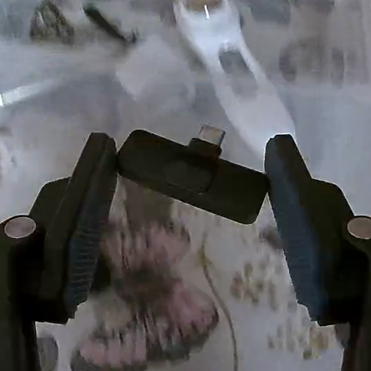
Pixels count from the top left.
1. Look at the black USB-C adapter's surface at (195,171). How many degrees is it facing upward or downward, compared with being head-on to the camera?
14 degrees up
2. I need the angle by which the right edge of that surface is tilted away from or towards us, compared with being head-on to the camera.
2 degrees away
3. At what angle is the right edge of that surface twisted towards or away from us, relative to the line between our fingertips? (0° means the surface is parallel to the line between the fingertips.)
1 degree away
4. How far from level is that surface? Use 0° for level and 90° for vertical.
24 degrees
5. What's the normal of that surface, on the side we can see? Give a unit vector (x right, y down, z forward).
[0.01, -0.21, -0.98]
